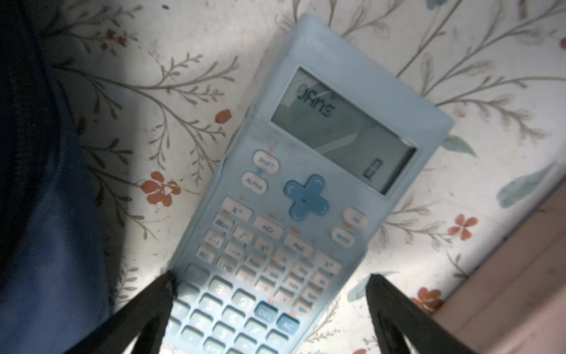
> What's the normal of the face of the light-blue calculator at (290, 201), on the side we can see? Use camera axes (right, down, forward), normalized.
x=0.05, y=0.22, z=-0.97
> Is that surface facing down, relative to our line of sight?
yes
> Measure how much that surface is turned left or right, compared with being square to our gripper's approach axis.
1 degree left
